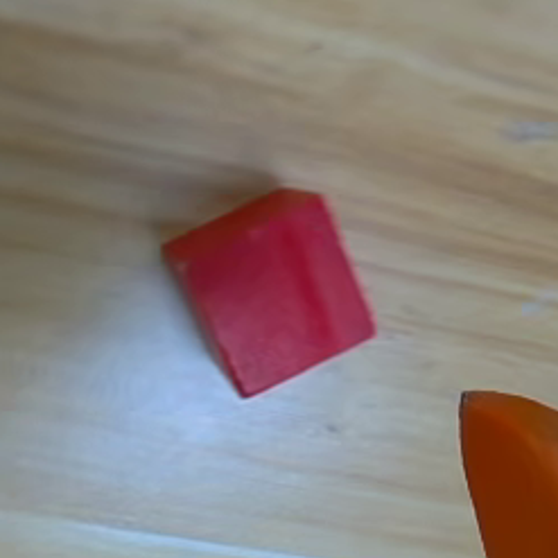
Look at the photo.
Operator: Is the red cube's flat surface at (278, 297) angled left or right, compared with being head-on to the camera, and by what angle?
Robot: right by 15°
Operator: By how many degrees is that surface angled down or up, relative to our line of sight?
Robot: down by 8°
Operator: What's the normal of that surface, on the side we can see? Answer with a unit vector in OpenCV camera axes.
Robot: [0.26, 0.12, -0.96]
